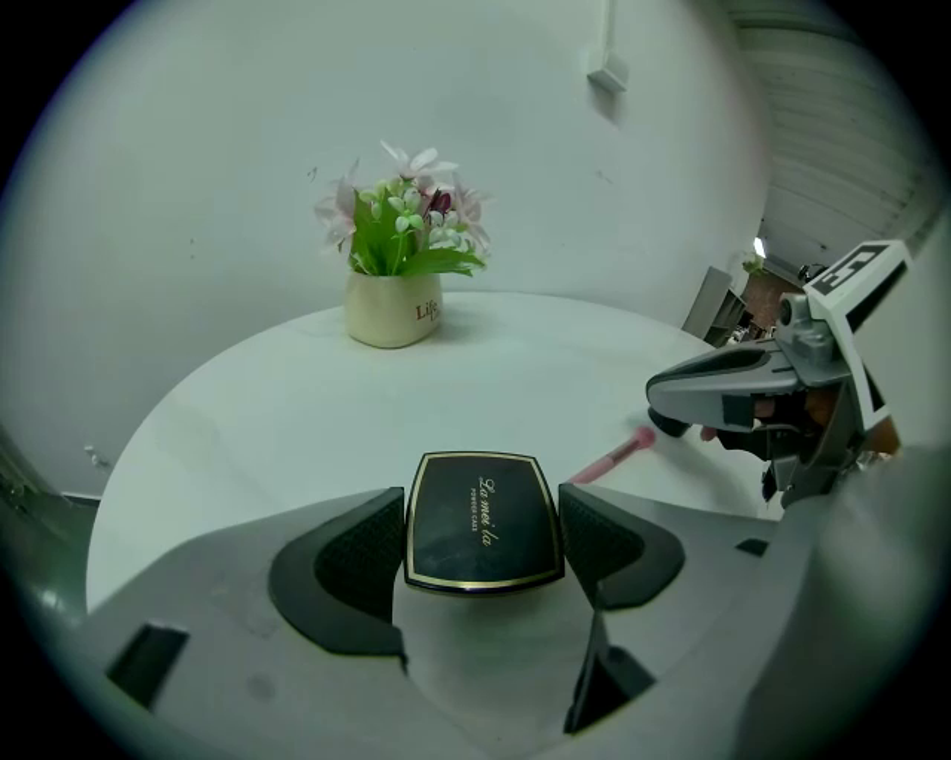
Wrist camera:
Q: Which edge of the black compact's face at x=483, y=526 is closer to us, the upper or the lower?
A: the lower edge
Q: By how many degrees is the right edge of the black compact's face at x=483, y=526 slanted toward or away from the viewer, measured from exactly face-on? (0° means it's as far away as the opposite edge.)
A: 6 degrees away from the viewer
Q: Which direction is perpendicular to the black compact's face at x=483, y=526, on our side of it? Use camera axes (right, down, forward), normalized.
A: [0.08, -0.72, -0.69]
